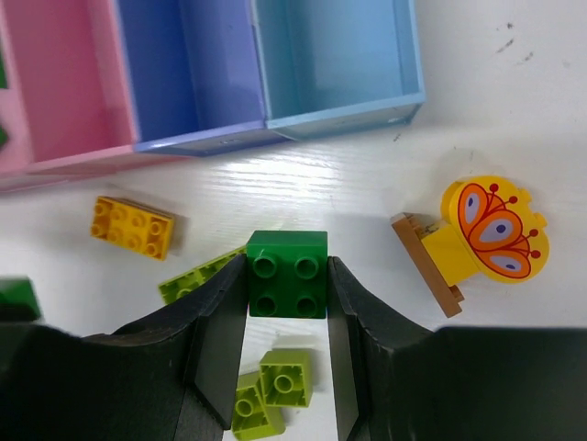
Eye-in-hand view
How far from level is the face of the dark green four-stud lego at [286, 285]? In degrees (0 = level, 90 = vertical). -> 8°
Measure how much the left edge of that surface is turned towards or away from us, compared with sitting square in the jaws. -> 5° away from us
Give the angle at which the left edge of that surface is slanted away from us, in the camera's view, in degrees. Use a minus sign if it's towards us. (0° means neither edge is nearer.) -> 8
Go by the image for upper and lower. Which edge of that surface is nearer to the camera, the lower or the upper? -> The upper edge
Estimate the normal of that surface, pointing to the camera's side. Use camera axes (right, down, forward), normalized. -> [-0.11, 0.19, -0.98]
